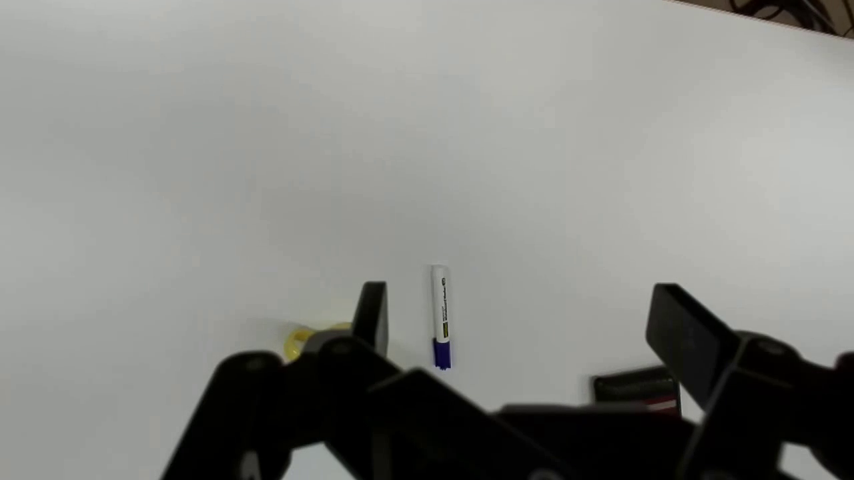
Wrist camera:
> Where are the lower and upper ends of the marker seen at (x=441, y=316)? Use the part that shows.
(x=442, y=369) and (x=440, y=265)
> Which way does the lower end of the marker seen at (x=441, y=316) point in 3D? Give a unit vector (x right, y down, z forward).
x=0.03, y=0.99, z=0.14
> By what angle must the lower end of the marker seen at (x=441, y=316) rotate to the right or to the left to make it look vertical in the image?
Turn it 1° to the left.
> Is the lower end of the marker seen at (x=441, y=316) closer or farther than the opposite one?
Farther.
